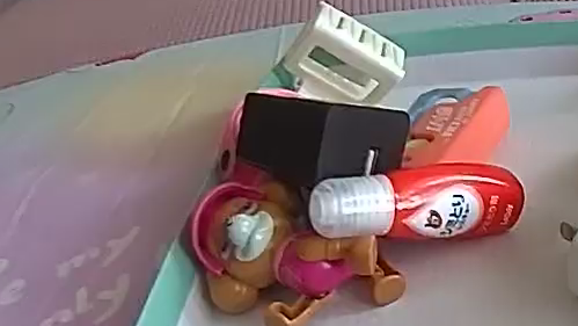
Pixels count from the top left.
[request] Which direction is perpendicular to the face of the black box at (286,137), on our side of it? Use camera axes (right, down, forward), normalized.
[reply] (-0.78, -0.05, -0.63)
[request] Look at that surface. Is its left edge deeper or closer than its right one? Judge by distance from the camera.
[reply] deeper
